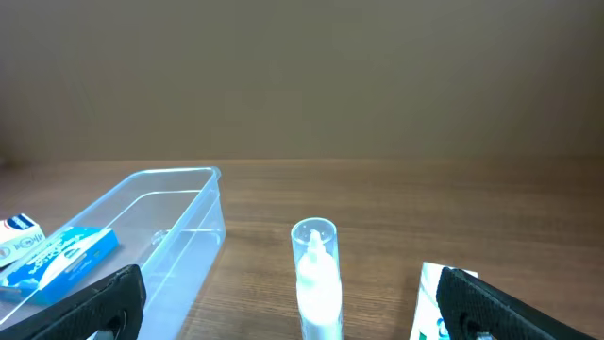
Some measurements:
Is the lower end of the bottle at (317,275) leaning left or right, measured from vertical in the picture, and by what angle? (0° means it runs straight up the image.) Right by 3°.
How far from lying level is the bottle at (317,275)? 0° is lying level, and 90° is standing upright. 68°.
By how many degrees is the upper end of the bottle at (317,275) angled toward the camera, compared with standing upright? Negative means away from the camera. -22
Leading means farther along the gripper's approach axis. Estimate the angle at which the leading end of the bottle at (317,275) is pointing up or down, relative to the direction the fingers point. Up by 69°.
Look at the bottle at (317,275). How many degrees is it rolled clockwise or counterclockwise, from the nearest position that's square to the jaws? Counterclockwise by 4°.
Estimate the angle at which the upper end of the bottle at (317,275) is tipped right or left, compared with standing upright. Right by 4°.
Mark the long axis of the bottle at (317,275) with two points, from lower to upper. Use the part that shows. (320,339) and (315,217)
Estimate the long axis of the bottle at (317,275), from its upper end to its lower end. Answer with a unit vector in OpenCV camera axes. (0.05, 1.00, 0.07)
